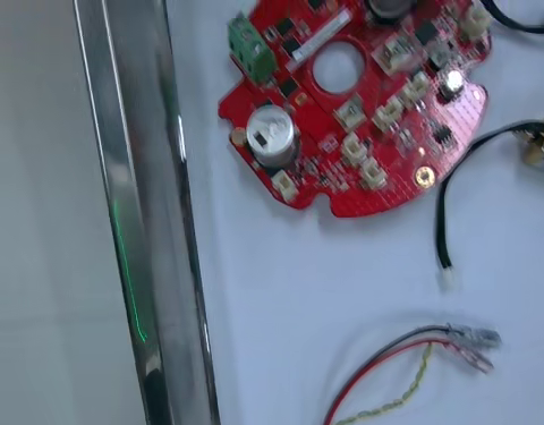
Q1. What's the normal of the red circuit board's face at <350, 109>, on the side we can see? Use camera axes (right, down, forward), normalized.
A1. x=-0.15, y=-0.21, z=-0.97

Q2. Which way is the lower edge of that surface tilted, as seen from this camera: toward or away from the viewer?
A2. Toward the viewer.

